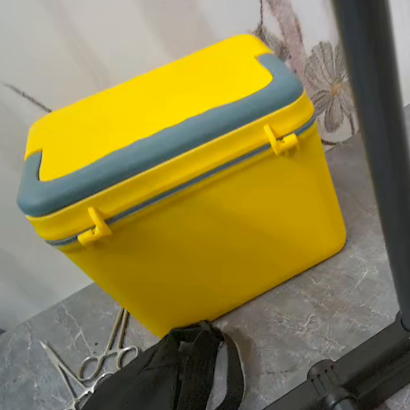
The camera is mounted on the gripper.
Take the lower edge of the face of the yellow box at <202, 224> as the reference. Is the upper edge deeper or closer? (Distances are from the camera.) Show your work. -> Normal (right, down, forward): (0.17, 0.47, -0.87)
Result: closer
